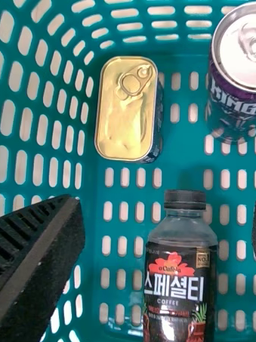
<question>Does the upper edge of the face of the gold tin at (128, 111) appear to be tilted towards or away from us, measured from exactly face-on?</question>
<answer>away from us</answer>
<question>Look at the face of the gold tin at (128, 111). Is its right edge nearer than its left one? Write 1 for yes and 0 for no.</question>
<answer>1</answer>
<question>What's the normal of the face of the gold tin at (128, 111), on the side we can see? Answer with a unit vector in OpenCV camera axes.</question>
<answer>[-0.28, -0.11, -0.95]</answer>
